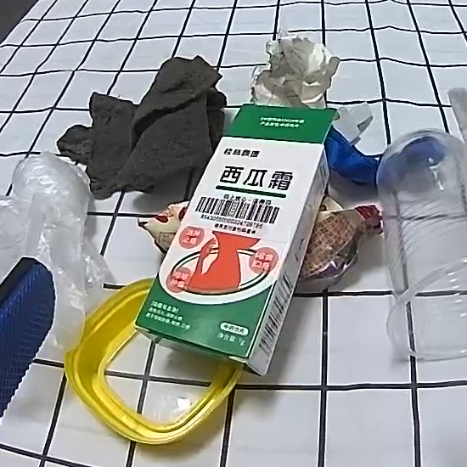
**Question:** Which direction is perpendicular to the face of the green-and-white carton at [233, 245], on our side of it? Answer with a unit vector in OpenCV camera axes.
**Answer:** [-0.30, -0.50, -0.81]

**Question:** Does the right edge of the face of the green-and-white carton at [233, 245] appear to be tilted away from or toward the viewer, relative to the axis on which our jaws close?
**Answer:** toward the viewer

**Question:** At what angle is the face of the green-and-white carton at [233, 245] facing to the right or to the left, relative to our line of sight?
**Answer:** to the left by 20°

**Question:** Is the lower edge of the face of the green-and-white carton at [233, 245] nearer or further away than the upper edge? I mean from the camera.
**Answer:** nearer

